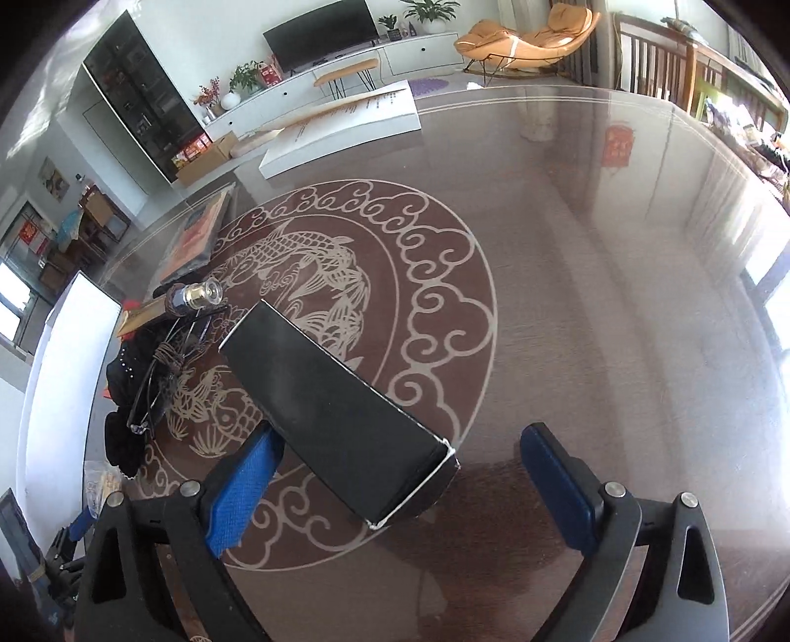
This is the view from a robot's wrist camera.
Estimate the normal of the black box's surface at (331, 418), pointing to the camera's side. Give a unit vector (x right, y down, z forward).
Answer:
[-0.27, -0.50, -0.82]
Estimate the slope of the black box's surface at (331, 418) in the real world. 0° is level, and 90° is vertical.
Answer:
0°
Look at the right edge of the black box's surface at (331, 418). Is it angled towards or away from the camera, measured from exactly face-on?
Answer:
Towards the camera
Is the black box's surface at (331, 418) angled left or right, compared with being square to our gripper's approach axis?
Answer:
Left
